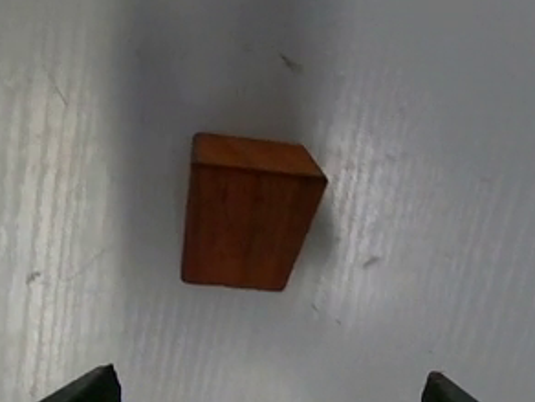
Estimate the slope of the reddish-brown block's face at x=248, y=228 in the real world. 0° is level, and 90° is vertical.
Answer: 44 degrees
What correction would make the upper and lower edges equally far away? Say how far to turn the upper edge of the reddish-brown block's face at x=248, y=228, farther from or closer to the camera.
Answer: turn it farther from the camera by 61 degrees
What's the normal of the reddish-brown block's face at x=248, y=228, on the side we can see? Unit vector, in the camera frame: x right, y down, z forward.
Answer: x=-0.03, y=0.86, z=-0.52
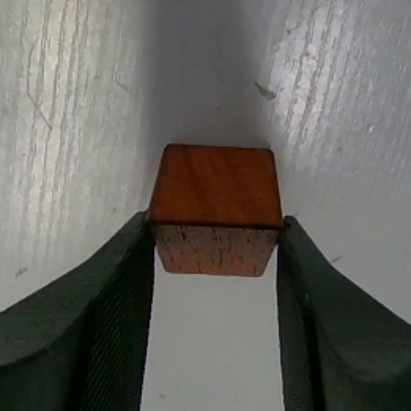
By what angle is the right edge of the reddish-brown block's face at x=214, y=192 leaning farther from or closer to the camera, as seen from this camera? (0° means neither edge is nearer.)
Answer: farther by 4 degrees
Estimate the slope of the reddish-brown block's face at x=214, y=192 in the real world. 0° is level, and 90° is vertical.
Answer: 80 degrees
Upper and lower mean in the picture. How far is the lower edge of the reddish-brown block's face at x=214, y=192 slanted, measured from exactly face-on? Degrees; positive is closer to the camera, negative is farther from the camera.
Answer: 51
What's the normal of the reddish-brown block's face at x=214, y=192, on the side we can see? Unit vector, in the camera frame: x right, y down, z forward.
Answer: x=0.03, y=-0.77, z=-0.64
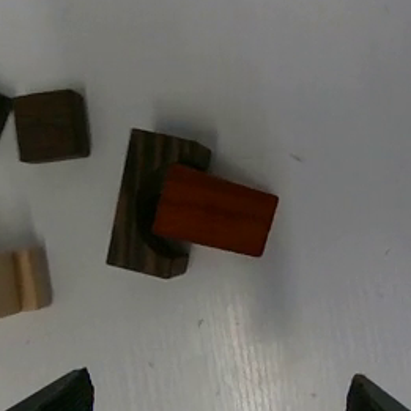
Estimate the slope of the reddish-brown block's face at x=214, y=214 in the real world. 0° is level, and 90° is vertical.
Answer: 44 degrees
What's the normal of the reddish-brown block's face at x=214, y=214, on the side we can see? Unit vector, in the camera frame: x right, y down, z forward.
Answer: x=0.50, y=0.14, z=-0.85
